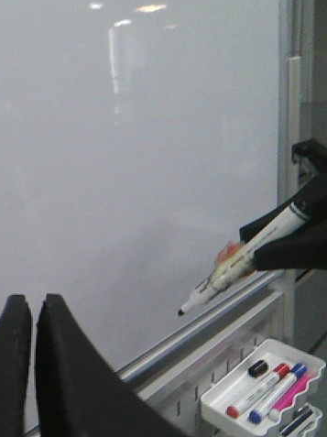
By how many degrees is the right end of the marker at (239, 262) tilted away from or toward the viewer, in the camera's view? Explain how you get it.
Ends: right (304, 203); left (179, 316)
Axis, left to right (right, down, forward): (0.59, -0.69, -0.41)
Result: toward by 23°
